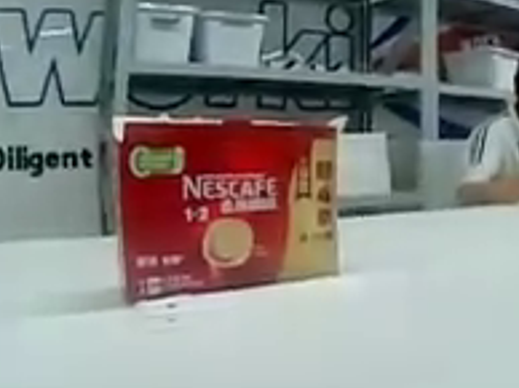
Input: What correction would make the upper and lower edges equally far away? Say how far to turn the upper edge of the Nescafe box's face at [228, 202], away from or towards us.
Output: turn it 5 degrees away from us
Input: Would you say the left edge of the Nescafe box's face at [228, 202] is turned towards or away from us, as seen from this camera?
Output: towards
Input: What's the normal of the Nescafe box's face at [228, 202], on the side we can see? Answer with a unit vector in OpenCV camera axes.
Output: [0.40, 0.07, -0.91]
